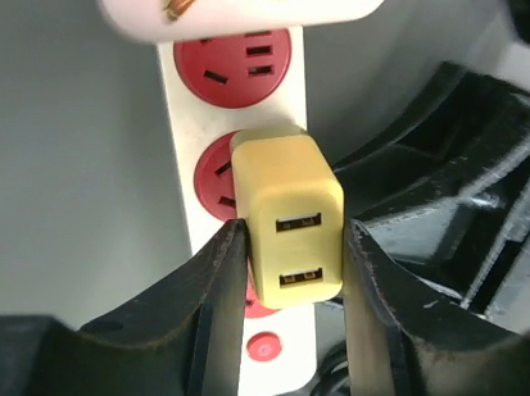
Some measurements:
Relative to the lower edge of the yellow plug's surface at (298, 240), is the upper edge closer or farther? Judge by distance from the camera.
Closer

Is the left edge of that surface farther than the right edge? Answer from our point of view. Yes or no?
No

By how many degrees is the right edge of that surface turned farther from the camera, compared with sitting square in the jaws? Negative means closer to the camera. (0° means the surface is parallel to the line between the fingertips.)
15

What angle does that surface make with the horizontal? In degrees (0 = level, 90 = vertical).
10 deg

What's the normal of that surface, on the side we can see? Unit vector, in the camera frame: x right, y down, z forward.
[0.19, 0.40, -0.90]

